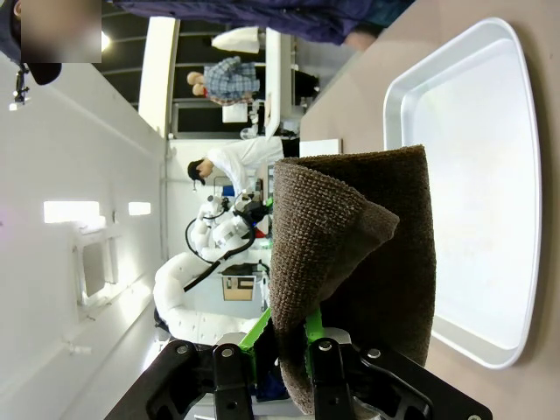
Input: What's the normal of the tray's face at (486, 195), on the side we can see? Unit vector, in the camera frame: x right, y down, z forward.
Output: (-0.99, 0.01, -0.14)
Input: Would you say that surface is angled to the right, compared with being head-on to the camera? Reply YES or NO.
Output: NO
